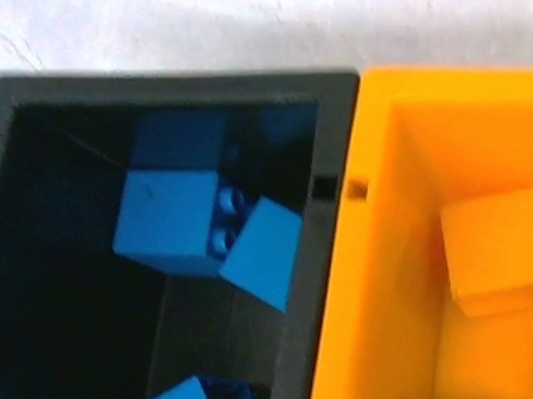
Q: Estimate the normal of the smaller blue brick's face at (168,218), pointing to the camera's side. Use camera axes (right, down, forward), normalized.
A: [-0.46, -0.34, -0.82]
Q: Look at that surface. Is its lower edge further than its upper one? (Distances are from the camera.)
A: no
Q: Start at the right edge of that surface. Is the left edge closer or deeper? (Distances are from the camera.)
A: deeper
